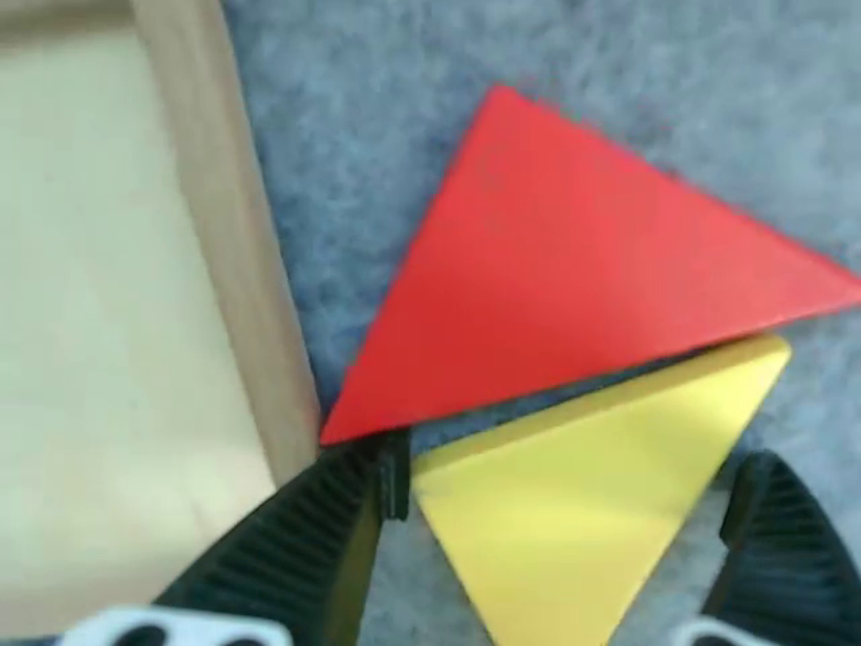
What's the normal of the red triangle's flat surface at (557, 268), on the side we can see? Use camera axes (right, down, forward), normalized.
(-0.14, 0.30, -0.94)
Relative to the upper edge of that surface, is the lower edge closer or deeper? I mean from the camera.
Deeper
